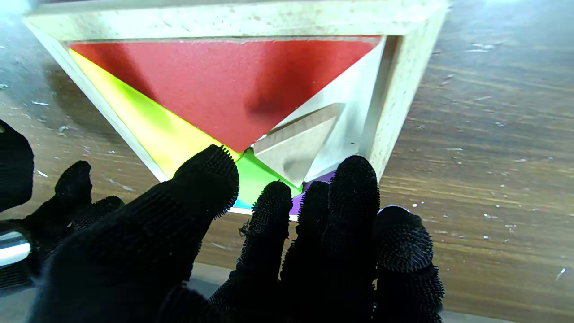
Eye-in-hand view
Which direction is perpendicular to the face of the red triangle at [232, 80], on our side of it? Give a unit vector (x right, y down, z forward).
x=-0.15, y=0.77, z=-0.62
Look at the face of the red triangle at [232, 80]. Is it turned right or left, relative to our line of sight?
Left
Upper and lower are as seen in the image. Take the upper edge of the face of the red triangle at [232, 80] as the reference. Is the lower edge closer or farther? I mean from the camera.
Farther
